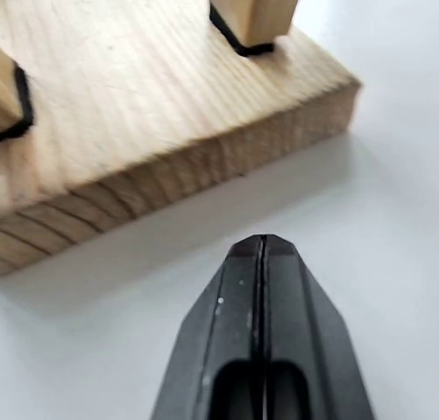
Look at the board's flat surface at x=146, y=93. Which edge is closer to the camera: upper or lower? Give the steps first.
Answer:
Normal (right, down, forward): (-0.13, -0.52, -0.84)
Result: Lower
